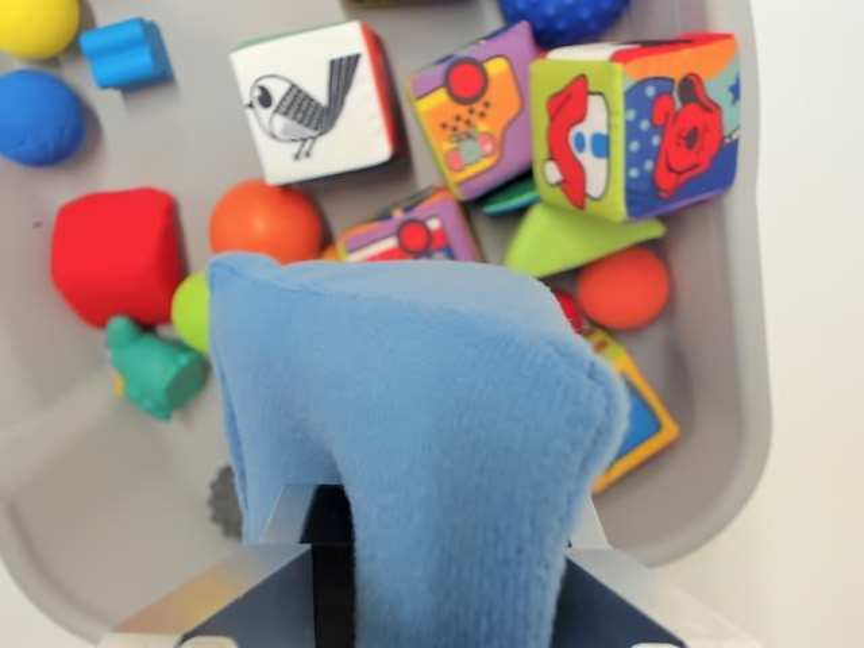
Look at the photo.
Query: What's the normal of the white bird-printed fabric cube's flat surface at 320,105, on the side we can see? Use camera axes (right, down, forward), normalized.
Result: (0.01, 0.30, -0.96)
